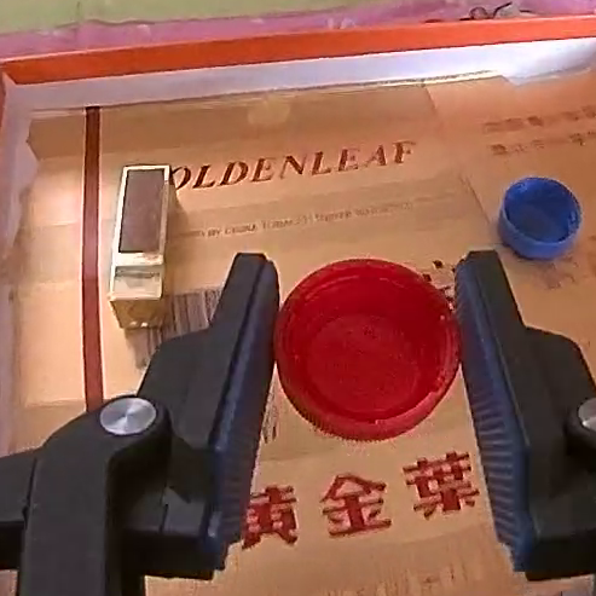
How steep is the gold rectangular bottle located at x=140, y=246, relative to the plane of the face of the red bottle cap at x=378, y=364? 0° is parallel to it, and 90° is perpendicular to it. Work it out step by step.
Ends: lower x=135, y=328; upper x=147, y=164
Axis, upper to lower (right, down, forward): x=0.08, y=0.85, z=-0.53
Other normal: x=0.01, y=-0.01, z=-1.00
Result: 31°
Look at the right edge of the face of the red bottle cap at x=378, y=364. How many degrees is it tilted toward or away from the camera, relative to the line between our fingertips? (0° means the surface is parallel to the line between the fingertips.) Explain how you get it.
Normal (right, down, forward): x=0.01, y=-0.01, z=-1.00
Line between the fingertips: x=1.00, y=0.02, z=-0.08
Result: 5° away
